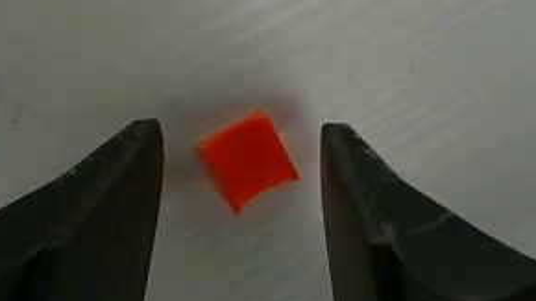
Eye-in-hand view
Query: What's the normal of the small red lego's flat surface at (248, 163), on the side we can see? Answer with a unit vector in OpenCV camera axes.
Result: [0.09, 0.20, -0.98]
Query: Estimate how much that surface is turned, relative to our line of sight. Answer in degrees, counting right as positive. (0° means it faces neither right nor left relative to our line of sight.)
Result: 4
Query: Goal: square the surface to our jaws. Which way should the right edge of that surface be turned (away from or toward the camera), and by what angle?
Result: Turn it 6 deg toward the camera
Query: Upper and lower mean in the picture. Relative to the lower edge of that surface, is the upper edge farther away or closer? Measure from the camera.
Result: Closer
